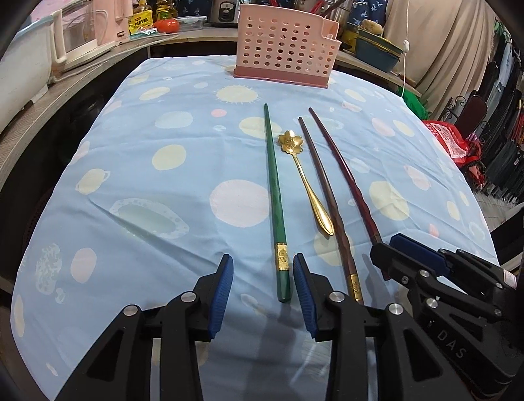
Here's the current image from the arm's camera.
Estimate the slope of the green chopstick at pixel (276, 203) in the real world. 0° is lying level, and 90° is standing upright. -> 0 degrees
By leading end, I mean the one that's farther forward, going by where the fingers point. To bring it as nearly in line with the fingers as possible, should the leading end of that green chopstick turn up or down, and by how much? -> Turn it down by 40 degrees
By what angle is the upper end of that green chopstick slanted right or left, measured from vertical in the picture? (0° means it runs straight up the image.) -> Left by 6 degrees
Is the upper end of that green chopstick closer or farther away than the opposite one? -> Farther away
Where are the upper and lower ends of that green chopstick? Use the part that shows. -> (265, 104) and (285, 302)
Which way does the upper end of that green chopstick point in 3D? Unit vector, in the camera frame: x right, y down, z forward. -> [-0.04, -0.81, 0.59]
